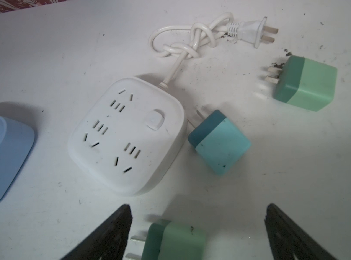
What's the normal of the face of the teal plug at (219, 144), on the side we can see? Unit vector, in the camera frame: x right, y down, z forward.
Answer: (-0.20, -0.28, -0.94)
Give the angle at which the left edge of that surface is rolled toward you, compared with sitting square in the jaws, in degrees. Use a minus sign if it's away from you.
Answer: -3
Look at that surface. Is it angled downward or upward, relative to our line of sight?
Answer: upward
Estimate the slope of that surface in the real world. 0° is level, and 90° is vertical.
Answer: 4 deg
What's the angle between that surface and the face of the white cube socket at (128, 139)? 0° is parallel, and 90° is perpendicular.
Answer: 4 deg
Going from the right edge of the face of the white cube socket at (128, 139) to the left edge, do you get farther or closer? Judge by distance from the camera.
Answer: farther
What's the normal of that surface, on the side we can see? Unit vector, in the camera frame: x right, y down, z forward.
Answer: (-0.24, -0.33, -0.91)
